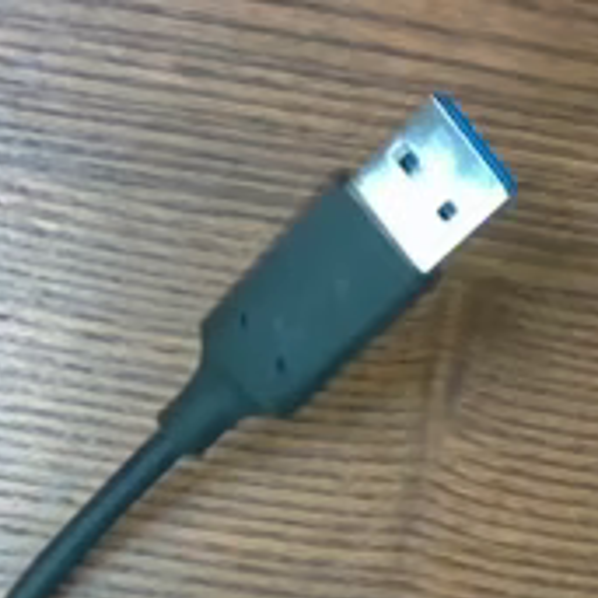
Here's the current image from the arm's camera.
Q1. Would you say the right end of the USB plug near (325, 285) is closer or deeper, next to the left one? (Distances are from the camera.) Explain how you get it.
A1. Ends: right (480, 136); left (174, 432)
Axis, left to right (right, down, forward): (0.65, -0.63, -0.41)
Result: closer

